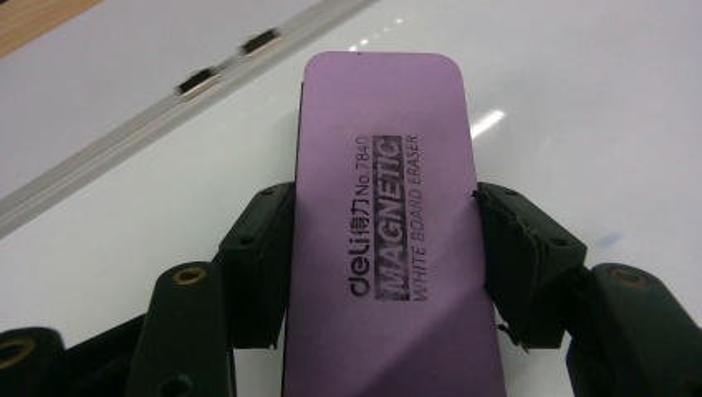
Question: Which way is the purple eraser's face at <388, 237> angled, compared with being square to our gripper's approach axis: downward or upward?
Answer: Up

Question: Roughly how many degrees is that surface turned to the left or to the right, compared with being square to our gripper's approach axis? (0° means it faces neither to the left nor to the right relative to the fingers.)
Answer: Right by 2°

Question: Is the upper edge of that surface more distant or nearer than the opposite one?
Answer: More distant

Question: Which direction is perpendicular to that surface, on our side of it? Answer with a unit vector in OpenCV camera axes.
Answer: x=0.03, y=-0.37, z=-0.93

